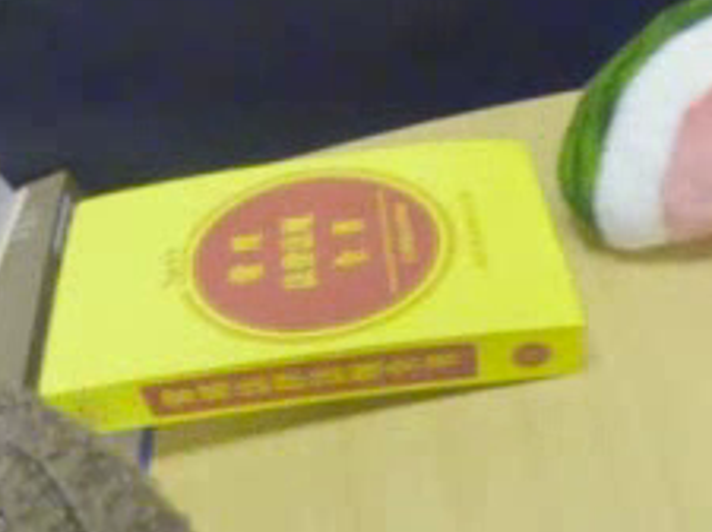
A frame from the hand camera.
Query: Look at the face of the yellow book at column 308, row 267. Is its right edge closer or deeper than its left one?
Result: closer
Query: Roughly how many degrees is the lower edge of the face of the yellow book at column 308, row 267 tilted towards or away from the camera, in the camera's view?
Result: 47° towards
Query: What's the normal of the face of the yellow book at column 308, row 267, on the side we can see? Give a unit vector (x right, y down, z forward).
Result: [-0.15, -0.72, -0.68]
